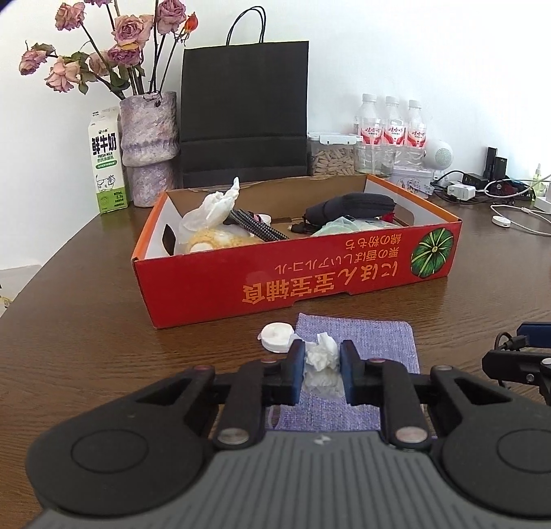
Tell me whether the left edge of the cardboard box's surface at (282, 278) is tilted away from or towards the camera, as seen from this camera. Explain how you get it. Normal (right, down, forward): x=0.22, y=0.50, z=-0.84
Result: Towards.
